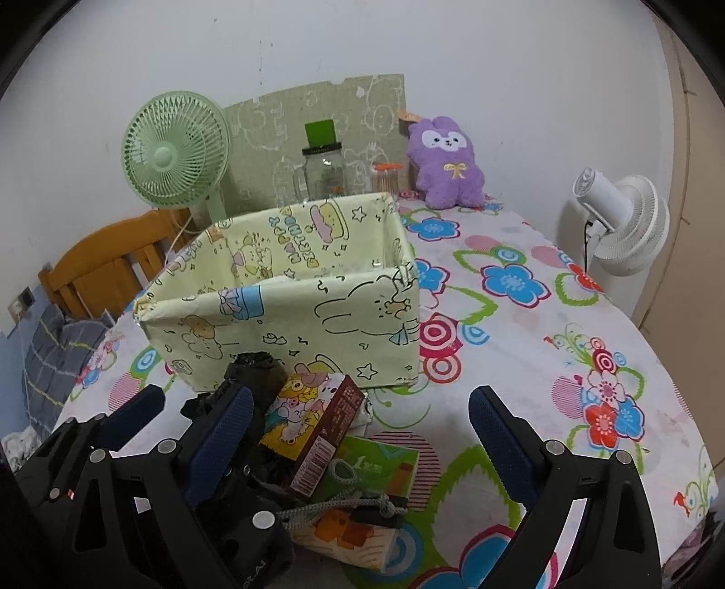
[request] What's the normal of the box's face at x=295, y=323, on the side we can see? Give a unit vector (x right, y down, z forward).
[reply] [0.01, 0.61, -0.79]
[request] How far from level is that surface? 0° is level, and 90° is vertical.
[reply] 88°
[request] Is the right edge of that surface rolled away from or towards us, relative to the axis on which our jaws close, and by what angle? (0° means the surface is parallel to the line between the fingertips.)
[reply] 0°
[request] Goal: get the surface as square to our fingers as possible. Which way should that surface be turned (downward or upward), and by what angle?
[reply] turn it up by 26°
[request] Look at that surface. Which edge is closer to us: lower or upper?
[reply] upper
